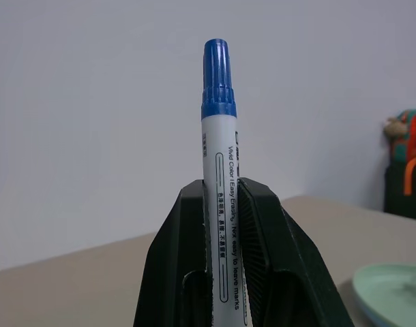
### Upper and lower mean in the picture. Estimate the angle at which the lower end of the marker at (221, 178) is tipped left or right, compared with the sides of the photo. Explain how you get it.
Ends: lower (229, 326); upper (213, 39)
Result: 3° right

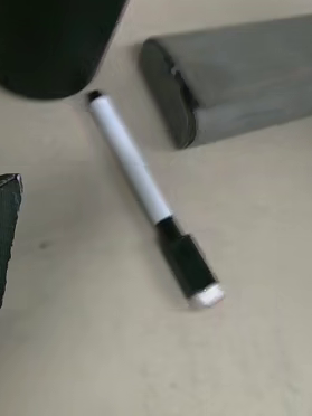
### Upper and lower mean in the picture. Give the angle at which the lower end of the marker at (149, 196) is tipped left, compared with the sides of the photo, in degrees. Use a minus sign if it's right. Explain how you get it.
Ends: lower (210, 306); upper (92, 91)
Result: -29

